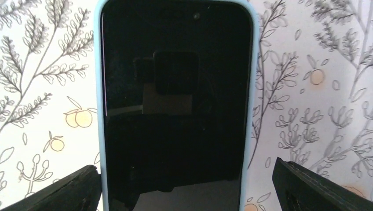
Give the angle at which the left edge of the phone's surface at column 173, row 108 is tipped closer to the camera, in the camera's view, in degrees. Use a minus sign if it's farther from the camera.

4

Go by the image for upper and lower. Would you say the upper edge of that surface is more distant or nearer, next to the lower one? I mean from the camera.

Nearer.

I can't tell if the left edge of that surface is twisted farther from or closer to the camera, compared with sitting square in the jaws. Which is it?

Closer.

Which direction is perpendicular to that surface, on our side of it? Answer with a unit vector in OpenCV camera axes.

[0.13, 0.18, -0.97]

